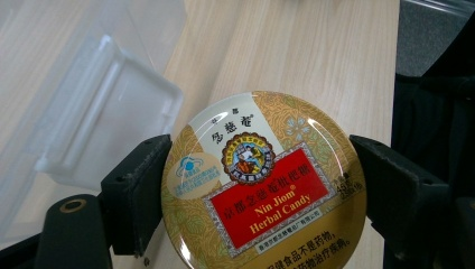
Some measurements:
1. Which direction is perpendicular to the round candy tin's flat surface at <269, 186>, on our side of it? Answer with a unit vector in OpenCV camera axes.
x=0.03, y=-0.14, z=-0.99
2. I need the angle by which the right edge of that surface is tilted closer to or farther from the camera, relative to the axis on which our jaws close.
Farther by 1 degree.
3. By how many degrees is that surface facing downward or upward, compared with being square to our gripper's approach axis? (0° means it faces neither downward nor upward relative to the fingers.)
Up by 26 degrees.
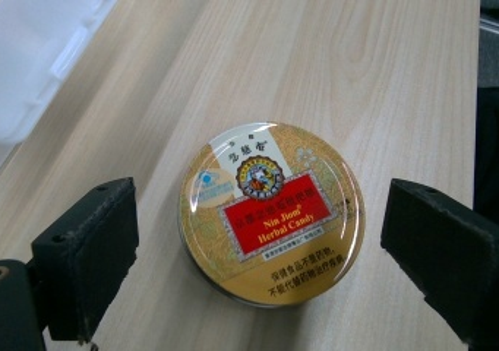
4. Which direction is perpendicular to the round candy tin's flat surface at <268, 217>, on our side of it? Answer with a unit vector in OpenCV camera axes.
x=0.13, y=-0.35, z=-0.93
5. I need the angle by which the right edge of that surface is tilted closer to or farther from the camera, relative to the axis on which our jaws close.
Farther by 5 degrees.
